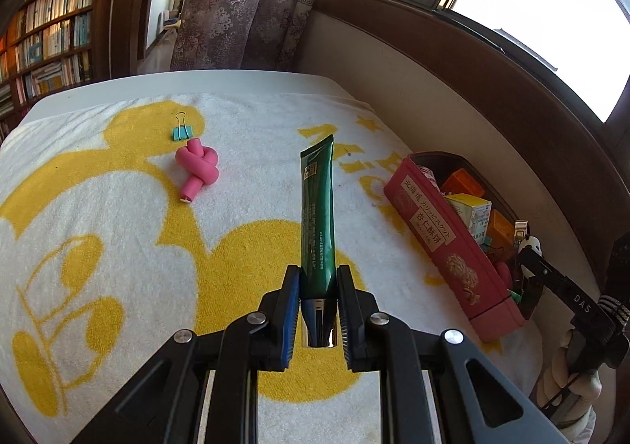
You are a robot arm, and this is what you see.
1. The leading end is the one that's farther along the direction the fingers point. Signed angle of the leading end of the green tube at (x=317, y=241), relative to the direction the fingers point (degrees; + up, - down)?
48
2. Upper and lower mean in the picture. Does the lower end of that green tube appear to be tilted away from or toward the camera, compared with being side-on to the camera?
Toward the camera
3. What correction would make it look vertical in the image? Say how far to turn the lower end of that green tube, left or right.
Turn it 1 degree left
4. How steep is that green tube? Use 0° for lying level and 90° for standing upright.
15 degrees
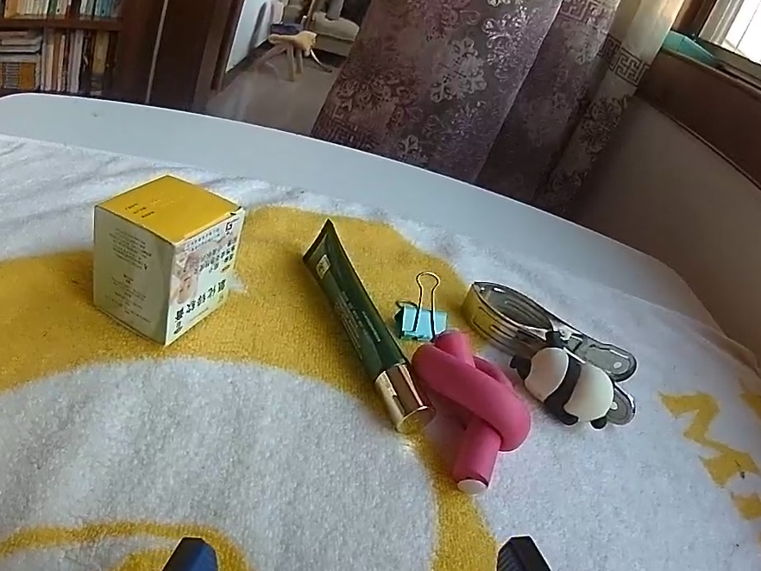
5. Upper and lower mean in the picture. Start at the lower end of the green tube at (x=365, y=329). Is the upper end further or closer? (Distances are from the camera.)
Further
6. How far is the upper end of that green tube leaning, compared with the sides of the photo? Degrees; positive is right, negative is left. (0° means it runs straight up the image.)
-28
